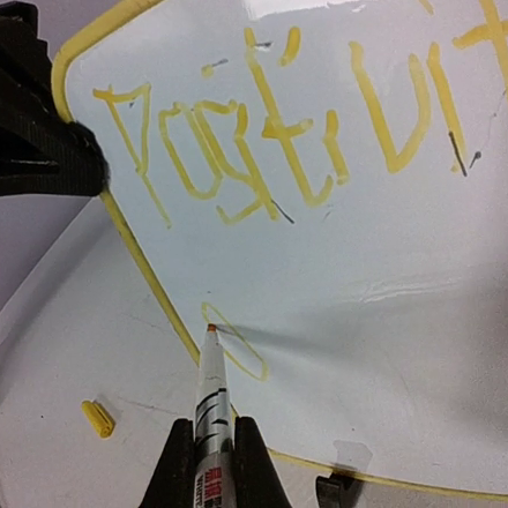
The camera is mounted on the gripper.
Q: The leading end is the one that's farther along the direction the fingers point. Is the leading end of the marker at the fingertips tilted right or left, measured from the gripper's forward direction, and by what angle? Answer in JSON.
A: {"direction": "left", "degrees": 1}
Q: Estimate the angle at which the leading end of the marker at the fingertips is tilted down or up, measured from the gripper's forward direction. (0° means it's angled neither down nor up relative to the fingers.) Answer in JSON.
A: {"direction": "down", "degrees": 13}
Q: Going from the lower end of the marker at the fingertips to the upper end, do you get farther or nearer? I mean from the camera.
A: Farther.
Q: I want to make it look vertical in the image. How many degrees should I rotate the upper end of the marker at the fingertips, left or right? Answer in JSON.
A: {"turn": "right", "degrees": 1}
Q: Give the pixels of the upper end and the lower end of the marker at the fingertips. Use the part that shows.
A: 212,324 and 215,507
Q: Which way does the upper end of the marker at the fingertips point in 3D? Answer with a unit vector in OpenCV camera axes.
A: [-0.11, -0.28, 0.95]
